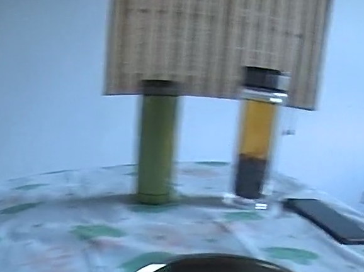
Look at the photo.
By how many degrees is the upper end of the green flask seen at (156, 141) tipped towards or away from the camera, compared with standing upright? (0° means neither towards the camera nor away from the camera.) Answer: 1 degree away from the camera
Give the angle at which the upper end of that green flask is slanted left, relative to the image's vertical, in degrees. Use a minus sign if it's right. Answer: -4
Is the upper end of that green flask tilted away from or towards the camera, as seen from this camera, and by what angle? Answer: 7 degrees towards the camera
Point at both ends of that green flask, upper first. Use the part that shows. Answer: (161, 79) and (153, 204)
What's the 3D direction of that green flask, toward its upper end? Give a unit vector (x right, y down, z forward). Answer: [0.07, -0.99, -0.11]
